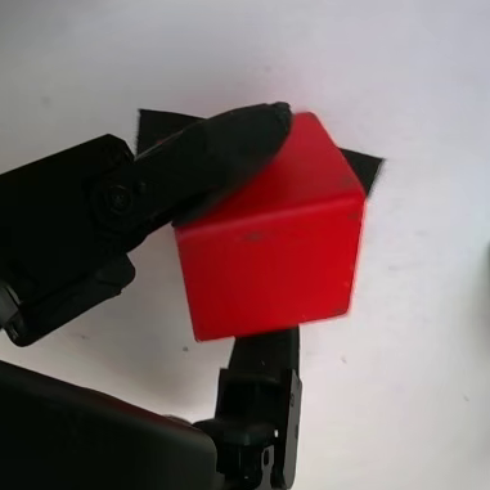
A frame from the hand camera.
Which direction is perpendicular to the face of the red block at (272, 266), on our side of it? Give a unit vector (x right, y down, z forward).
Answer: [0.22, 0.62, -0.75]
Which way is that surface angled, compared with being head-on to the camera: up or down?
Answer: Down
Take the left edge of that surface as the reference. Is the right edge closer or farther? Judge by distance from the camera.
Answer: Farther
